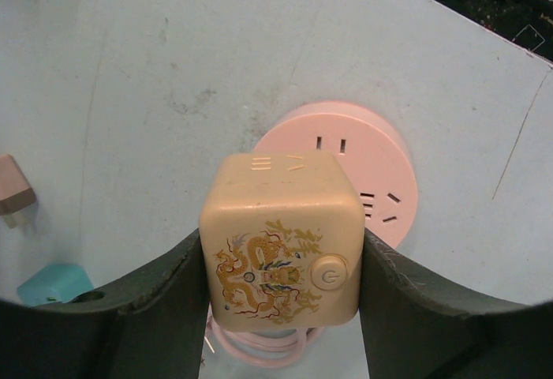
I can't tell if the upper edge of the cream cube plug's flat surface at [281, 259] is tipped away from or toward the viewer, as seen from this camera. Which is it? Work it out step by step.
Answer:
Normal (right, down, forward): [0.01, 0.28, -0.96]
Result: Toward
